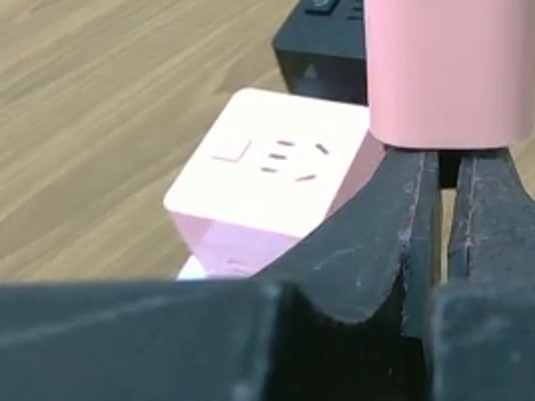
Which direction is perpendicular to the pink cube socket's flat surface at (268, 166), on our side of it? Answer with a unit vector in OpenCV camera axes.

[-0.26, -0.58, -0.77]

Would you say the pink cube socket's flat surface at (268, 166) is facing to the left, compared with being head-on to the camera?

yes

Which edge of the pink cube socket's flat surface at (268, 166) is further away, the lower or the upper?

upper

